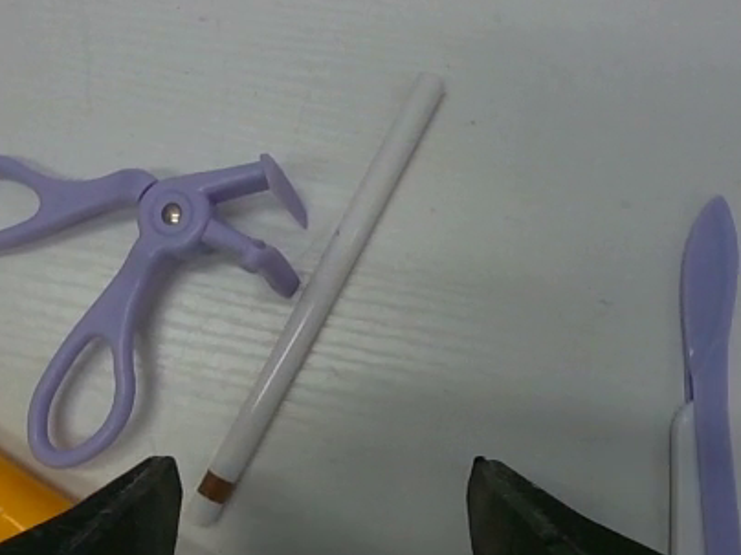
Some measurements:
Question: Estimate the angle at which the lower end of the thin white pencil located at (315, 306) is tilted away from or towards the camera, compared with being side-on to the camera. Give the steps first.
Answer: Ends: lower (198, 525); upper (438, 77)
Axis, upper to lower (right, down, forward): [-0.47, 0.87, -0.15]
Result: towards by 5 deg

